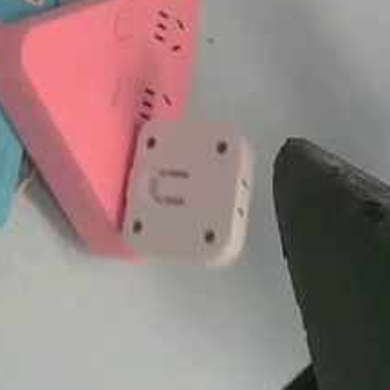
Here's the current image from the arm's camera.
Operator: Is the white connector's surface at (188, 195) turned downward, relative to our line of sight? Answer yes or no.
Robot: No.
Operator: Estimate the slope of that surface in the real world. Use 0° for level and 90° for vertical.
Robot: 56 deg.
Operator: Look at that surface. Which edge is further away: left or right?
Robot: The left edge.
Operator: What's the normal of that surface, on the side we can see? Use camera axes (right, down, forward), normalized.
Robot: (-0.41, -0.13, -0.90)
